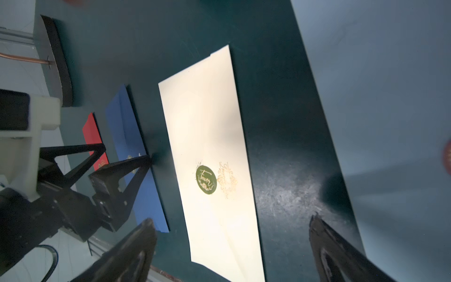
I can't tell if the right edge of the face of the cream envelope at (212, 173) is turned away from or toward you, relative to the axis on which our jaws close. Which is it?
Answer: Toward
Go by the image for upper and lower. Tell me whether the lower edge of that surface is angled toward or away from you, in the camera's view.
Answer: Away
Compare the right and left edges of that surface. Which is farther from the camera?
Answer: The left edge
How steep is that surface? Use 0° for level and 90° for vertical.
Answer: 0°
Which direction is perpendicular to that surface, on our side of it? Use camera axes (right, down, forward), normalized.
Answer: [-0.59, 0.18, -0.79]
